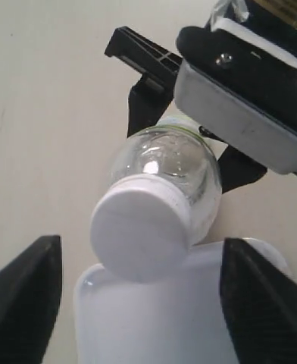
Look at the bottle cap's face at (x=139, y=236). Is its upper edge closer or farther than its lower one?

Closer.

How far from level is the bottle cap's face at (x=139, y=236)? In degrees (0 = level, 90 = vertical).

32 deg.

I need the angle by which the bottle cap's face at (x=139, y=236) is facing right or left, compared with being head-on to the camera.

11 deg left.

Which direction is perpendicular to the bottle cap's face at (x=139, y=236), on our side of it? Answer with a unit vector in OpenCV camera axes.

(-0.15, 0.29, -0.94)

